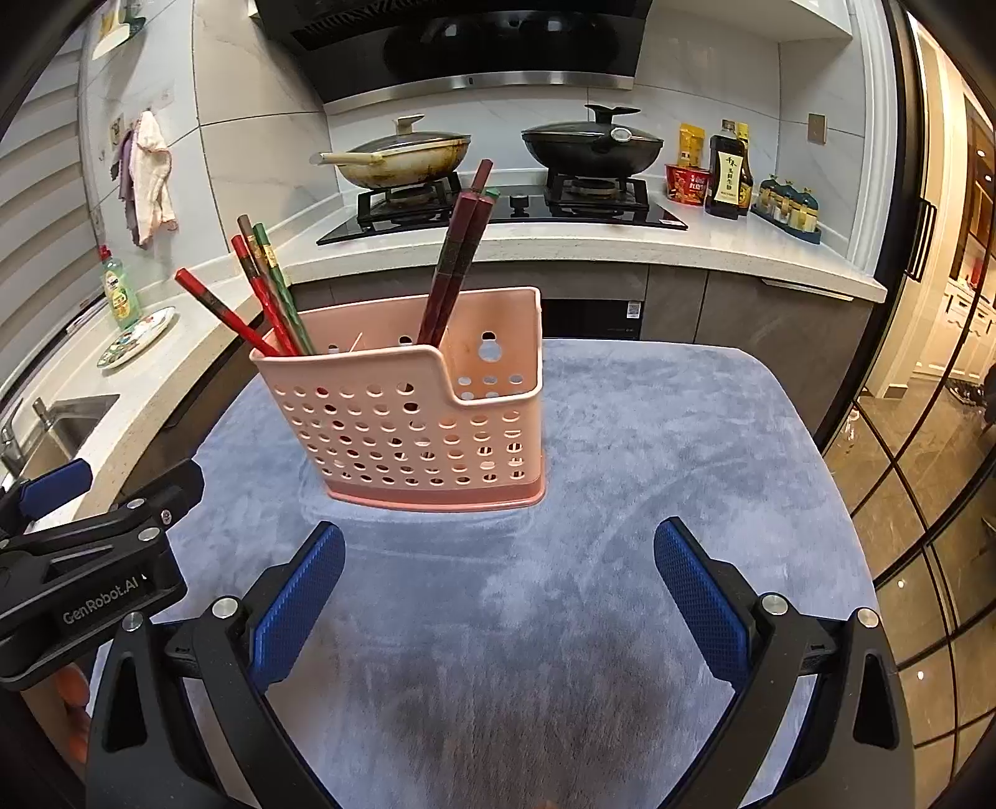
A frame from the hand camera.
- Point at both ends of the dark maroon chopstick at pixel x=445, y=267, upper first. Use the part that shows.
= x=470, y=191 and x=422, y=344
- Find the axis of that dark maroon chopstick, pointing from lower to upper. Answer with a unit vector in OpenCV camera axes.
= (0.33, -0.66, -0.67)
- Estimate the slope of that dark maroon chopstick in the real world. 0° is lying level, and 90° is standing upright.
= 65°
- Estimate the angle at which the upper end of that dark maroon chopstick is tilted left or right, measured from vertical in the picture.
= right by 18°
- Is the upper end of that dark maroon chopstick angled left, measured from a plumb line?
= no
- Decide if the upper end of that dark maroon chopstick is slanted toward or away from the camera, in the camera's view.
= toward the camera
